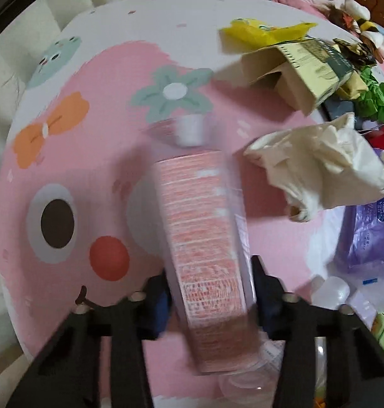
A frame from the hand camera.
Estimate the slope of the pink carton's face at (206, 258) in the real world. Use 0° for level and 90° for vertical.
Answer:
5°
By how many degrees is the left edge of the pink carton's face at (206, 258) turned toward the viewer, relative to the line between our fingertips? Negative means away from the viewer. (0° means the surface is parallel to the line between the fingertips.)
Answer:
0
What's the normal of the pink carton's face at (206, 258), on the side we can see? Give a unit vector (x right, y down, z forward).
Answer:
x=-0.08, y=-0.12, z=-0.99
